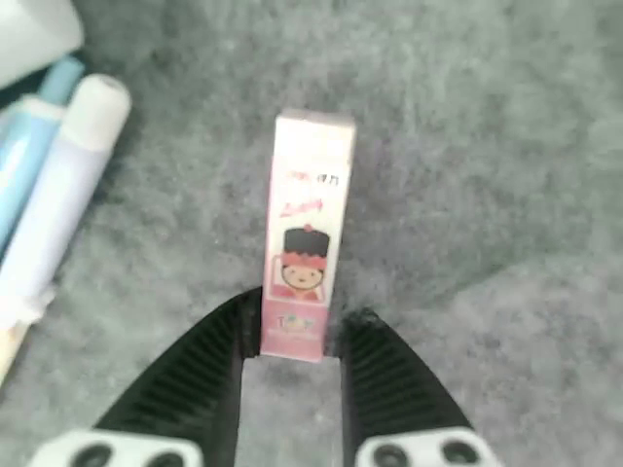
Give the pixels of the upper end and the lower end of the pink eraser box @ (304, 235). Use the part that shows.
(314, 112) and (293, 359)
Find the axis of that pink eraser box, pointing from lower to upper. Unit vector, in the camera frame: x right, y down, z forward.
x=0.08, y=-0.89, z=-0.45
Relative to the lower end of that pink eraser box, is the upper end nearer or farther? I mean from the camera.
Nearer
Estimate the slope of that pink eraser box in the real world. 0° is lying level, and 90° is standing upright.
2°
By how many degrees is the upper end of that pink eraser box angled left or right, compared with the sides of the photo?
Right by 5°
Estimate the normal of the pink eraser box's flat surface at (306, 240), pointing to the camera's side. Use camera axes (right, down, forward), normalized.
x=-0.09, y=0.44, z=-0.89
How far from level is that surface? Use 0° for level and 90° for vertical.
5°
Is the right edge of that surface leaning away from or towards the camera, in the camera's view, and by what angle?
Towards by 6°
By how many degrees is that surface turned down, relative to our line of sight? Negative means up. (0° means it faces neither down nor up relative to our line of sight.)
27
